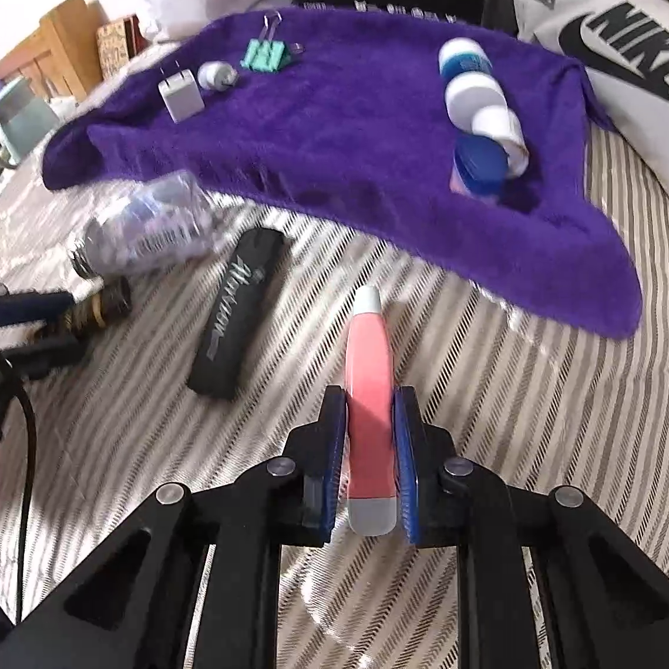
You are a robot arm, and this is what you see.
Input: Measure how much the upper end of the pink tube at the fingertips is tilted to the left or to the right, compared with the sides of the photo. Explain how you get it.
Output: Ends: upper (366, 285); lower (374, 536)
Result: 2° left
